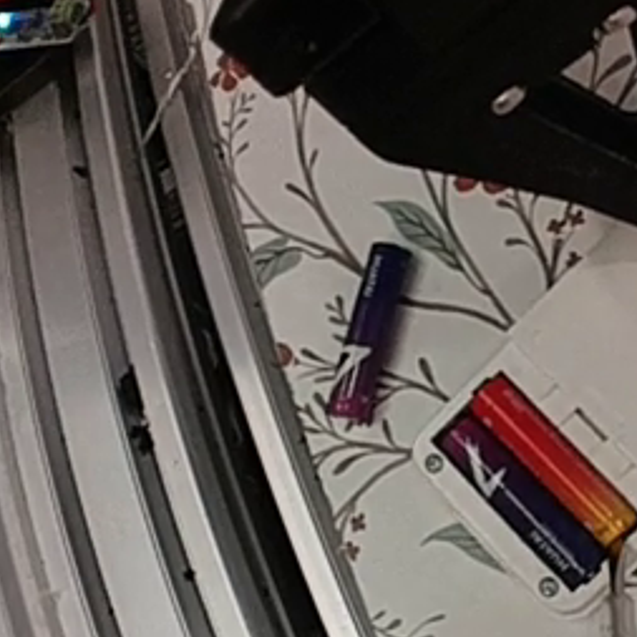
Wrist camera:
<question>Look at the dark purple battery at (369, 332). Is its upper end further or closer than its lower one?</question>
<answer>further</answer>
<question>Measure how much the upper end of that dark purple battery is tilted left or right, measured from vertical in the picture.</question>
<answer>right by 16 degrees</answer>
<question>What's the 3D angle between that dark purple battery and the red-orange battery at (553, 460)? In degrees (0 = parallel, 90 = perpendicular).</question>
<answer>56 degrees</answer>
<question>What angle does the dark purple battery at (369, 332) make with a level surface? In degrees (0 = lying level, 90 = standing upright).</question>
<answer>1 degree</answer>
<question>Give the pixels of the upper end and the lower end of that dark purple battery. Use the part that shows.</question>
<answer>(394, 245) and (346, 420)</answer>
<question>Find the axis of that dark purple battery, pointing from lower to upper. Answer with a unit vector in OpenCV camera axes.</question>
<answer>[0.27, -0.94, 0.19]</answer>
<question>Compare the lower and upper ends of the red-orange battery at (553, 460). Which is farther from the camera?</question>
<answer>upper</answer>
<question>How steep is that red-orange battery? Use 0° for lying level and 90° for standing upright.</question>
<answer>1 degree</answer>
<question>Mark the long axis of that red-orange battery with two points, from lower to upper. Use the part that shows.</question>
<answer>(623, 536) and (483, 385)</answer>
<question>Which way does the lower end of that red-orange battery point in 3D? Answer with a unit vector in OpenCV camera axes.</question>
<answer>[0.56, 0.65, -0.52]</answer>
